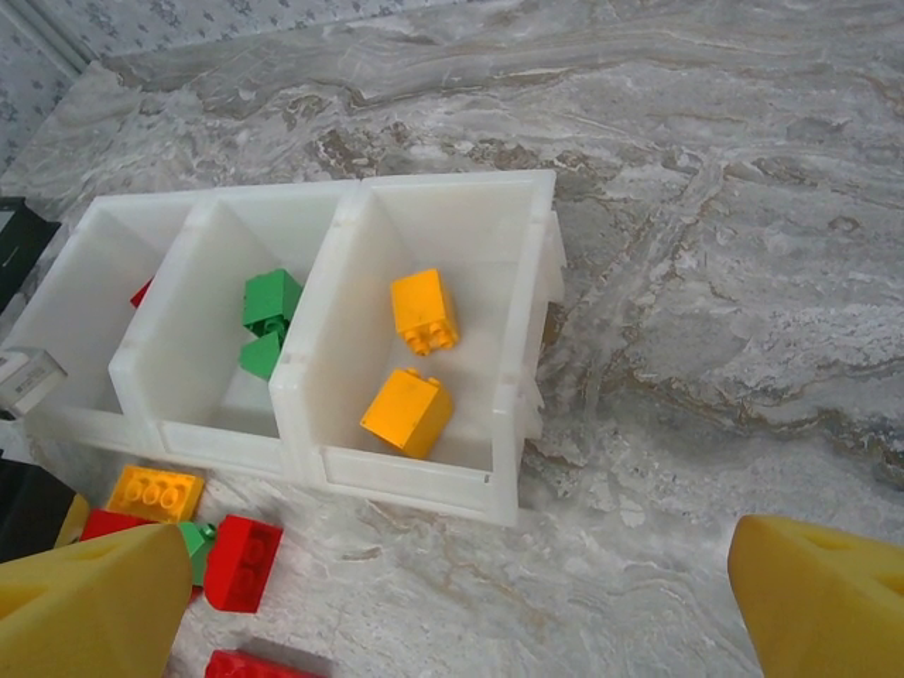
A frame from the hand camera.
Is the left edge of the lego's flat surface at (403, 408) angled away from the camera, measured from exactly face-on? Yes
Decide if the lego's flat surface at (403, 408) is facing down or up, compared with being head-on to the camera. Up
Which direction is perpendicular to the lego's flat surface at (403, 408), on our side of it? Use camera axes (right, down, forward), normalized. (-0.27, -0.45, -0.85)
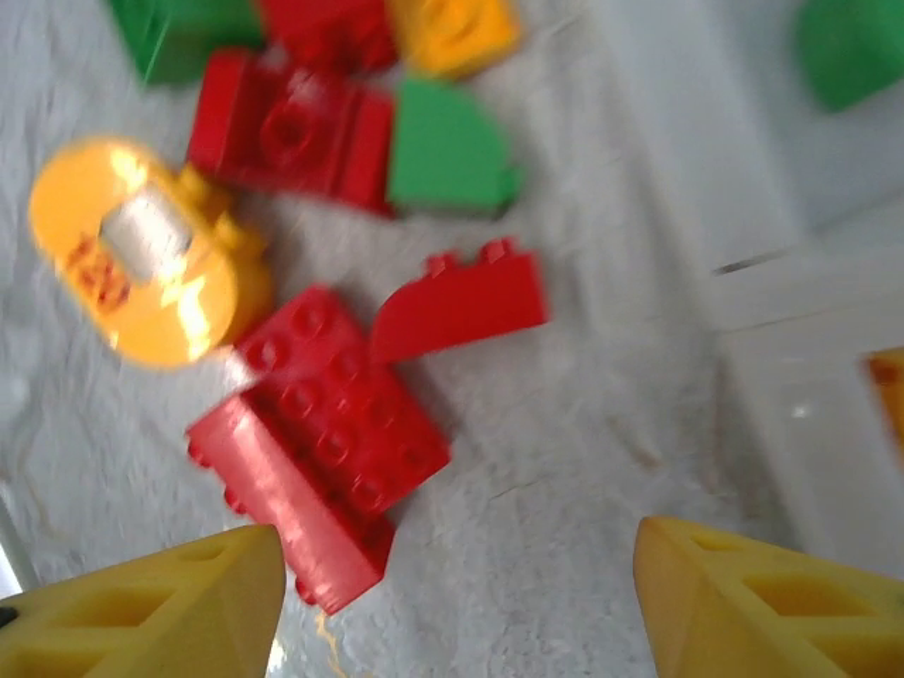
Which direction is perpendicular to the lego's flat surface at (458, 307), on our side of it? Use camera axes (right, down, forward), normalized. (-0.02, 0.09, -1.00)
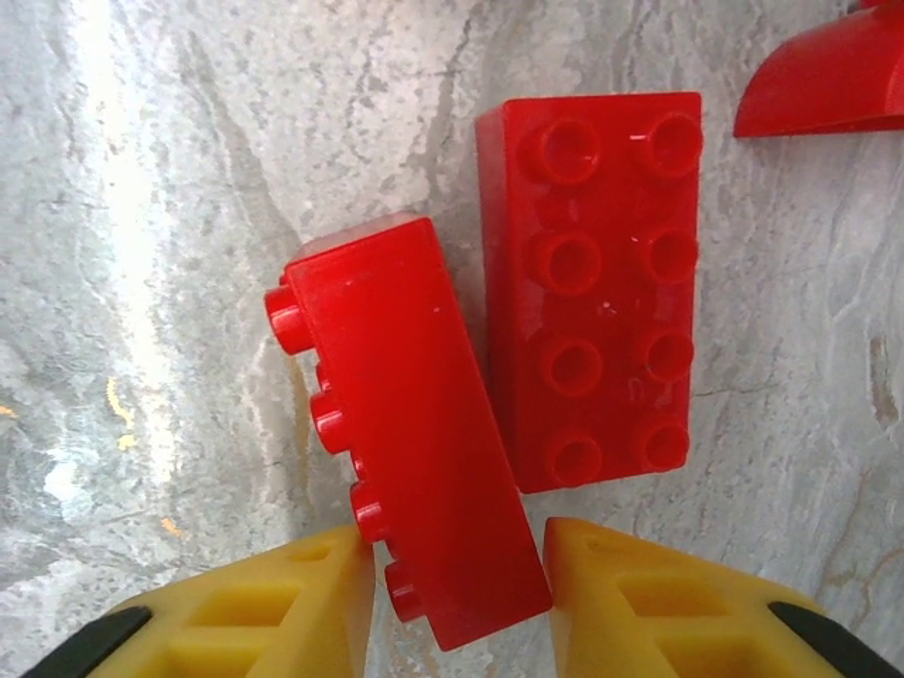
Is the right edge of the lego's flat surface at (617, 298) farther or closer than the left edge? Farther
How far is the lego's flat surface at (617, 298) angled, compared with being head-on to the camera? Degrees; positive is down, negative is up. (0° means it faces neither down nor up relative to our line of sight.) 11
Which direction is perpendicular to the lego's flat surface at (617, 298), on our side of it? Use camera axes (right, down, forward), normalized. (0.14, 0.24, -0.96)
